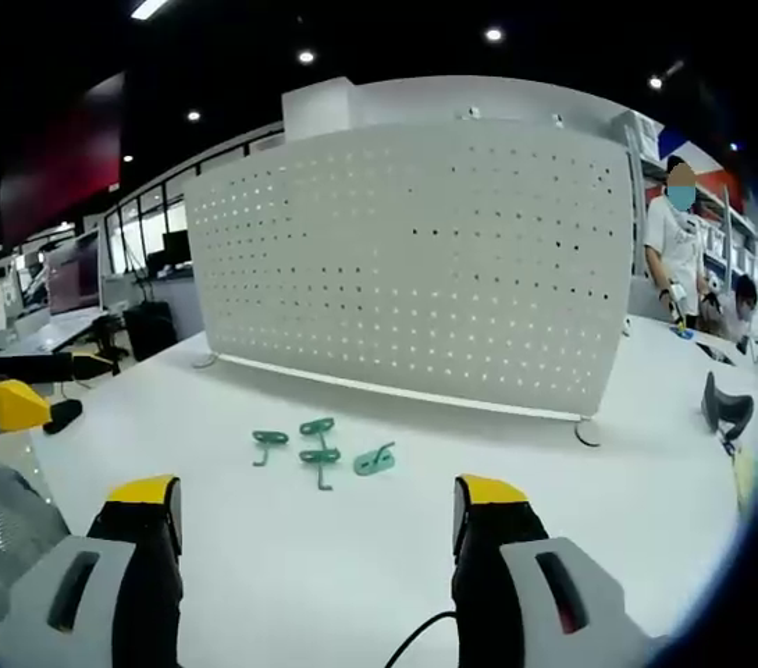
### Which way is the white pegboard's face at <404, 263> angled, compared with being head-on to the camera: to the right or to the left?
to the left

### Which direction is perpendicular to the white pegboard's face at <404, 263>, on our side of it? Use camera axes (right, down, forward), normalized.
(-0.31, 0.35, -0.89)

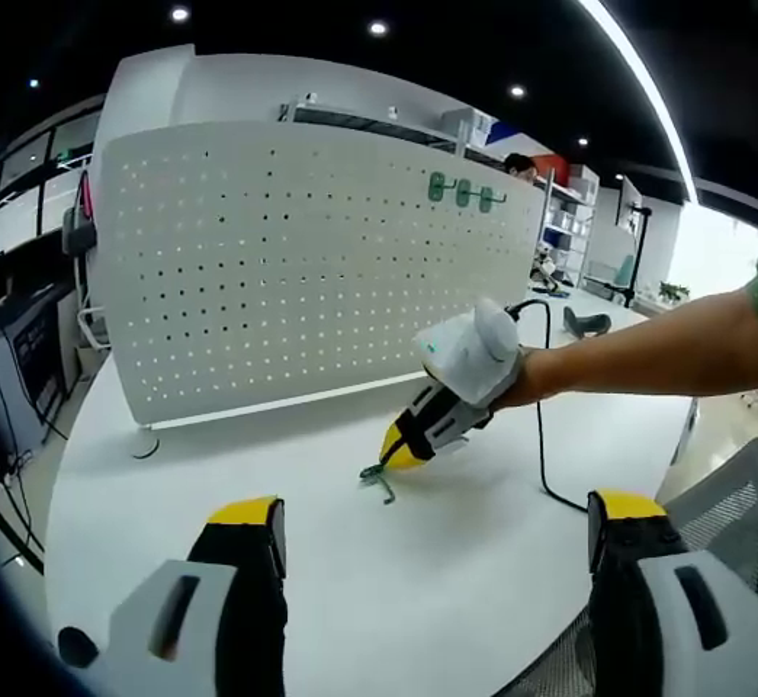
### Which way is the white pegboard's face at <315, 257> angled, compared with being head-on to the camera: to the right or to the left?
to the right

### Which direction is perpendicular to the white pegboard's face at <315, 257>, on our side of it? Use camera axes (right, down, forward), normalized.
(0.45, 0.41, -0.79)

